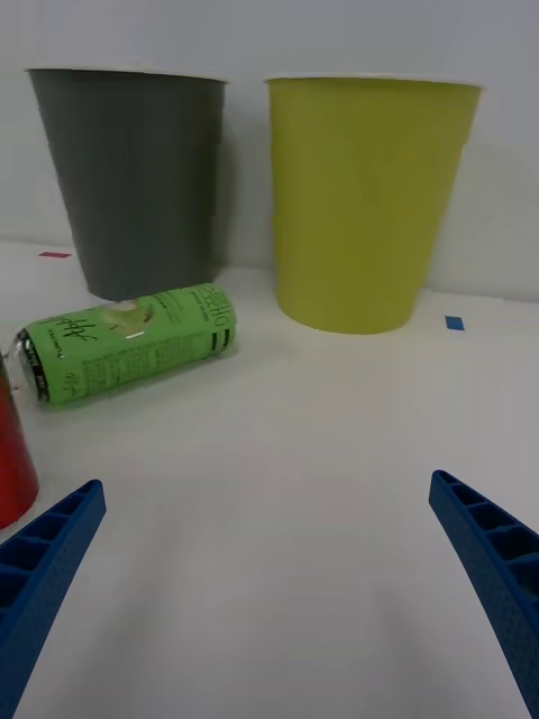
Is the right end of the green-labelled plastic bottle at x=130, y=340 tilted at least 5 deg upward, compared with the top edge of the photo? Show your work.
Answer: Ends: right x=234, y=311; left x=13, y=374
Result: Yes
